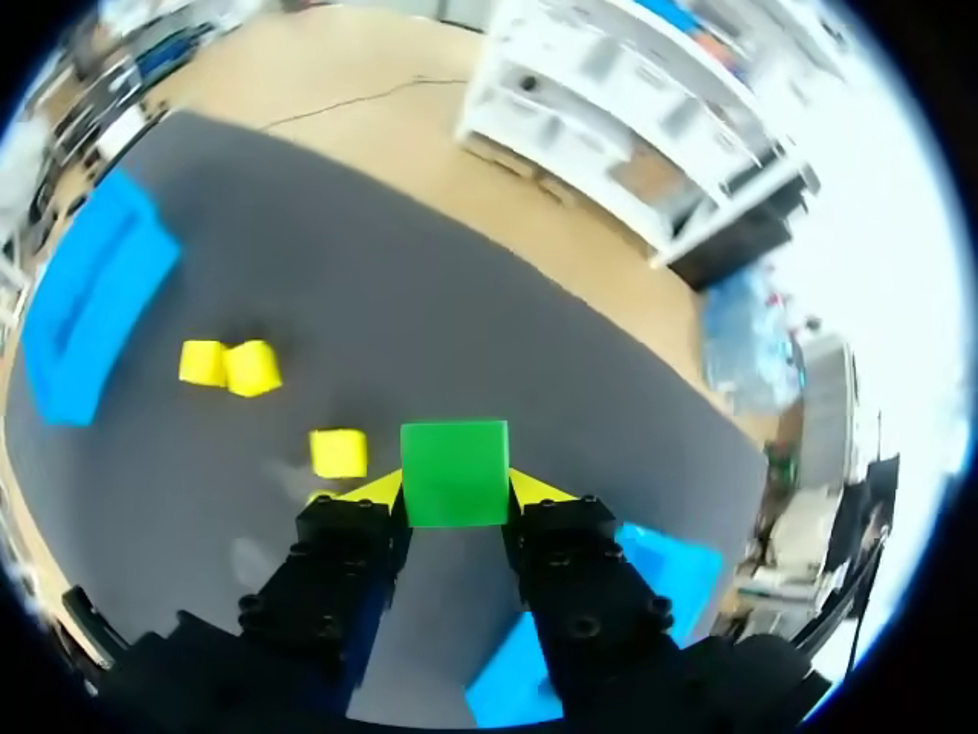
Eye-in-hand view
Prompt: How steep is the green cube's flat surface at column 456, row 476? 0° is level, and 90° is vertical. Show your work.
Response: Normal (right, down, forward): [0.09, -0.16, -0.98]
Up: [0.27, -0.20, -0.94]
Result: 11 deg

